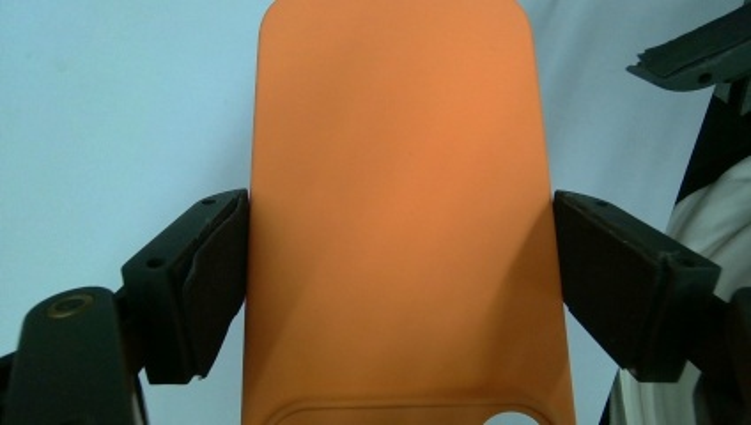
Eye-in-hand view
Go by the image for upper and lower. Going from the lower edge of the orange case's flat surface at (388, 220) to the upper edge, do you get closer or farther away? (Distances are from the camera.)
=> Farther away
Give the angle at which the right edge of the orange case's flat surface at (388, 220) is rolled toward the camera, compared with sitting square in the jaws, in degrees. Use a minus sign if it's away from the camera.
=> -2
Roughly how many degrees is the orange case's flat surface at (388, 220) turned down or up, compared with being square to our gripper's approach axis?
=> Up by 29 degrees
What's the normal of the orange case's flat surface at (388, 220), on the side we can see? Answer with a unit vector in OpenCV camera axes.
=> x=0.04, y=-0.18, z=-0.98
